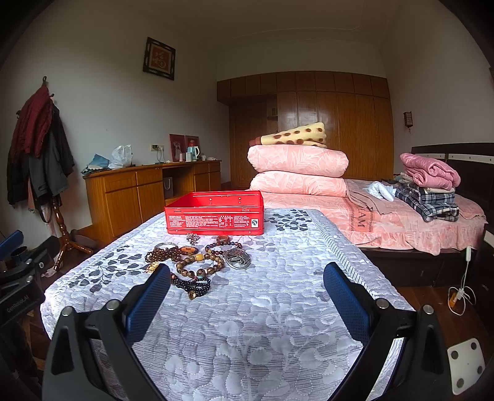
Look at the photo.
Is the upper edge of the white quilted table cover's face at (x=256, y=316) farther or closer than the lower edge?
Farther.

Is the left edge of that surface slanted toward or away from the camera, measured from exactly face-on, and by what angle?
0°.

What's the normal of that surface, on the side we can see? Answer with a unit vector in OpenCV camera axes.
x=-0.02, y=-0.98, z=-0.20

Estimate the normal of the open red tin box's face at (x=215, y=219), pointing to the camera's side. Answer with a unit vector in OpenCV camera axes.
x=-0.03, y=0.21, z=-0.98

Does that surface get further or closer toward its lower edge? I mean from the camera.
Further.

